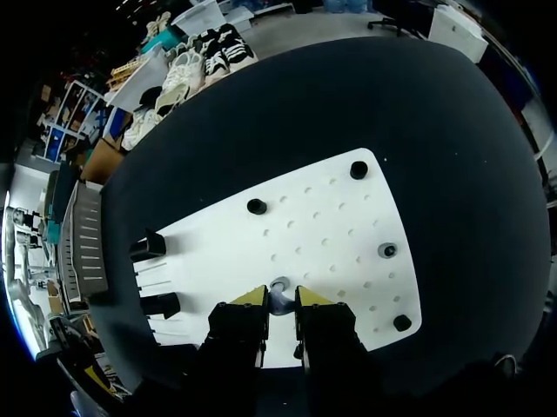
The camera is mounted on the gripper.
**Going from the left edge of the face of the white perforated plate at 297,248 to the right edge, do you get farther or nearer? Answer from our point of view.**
nearer

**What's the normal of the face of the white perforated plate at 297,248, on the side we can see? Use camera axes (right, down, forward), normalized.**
[-0.27, -0.17, -0.95]

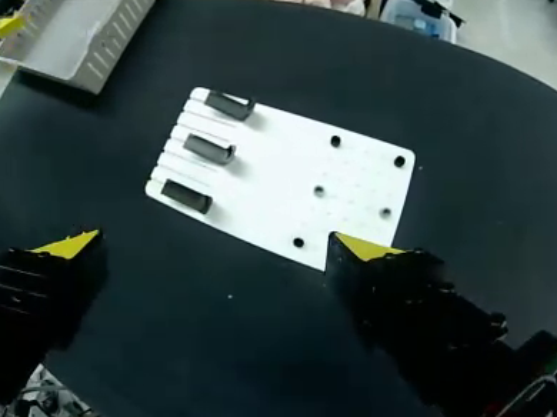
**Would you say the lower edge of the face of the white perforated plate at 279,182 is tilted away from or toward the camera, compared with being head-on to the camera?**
toward

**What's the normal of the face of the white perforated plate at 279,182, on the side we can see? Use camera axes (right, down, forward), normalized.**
[-0.09, -0.12, -0.99]

